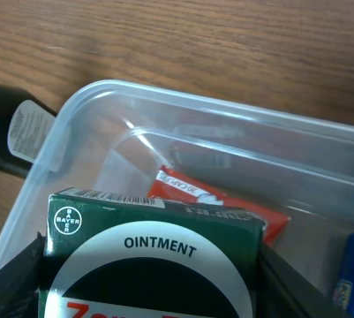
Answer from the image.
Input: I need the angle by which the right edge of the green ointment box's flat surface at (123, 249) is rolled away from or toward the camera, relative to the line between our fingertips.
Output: 2 degrees toward.
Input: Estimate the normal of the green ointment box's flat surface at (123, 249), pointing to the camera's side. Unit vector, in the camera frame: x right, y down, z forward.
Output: x=0.04, y=-0.13, z=-0.99
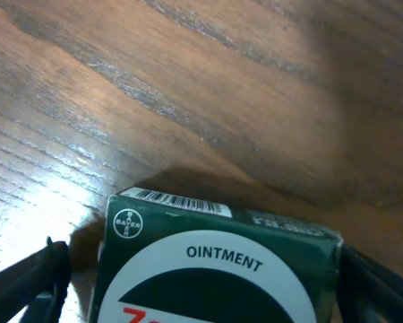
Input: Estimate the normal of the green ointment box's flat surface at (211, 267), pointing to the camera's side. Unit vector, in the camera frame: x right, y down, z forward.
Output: x=-0.02, y=-0.01, z=-1.00
